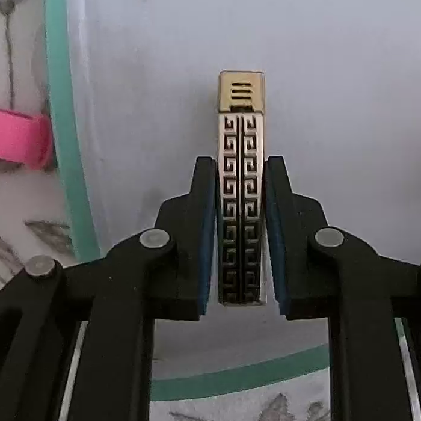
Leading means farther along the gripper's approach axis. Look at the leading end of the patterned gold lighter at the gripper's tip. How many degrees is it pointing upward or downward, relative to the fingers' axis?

up by 55 degrees

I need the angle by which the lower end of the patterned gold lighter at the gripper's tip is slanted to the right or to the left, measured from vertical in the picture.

0 degrees

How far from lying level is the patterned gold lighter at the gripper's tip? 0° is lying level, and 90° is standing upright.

5 degrees

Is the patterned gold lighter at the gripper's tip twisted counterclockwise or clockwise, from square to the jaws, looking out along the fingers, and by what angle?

0 degrees

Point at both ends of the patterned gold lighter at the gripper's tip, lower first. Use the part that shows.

(240, 304) and (240, 71)

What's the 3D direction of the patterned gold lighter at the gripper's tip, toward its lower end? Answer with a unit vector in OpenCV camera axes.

[-0.01, 1.00, 0.03]

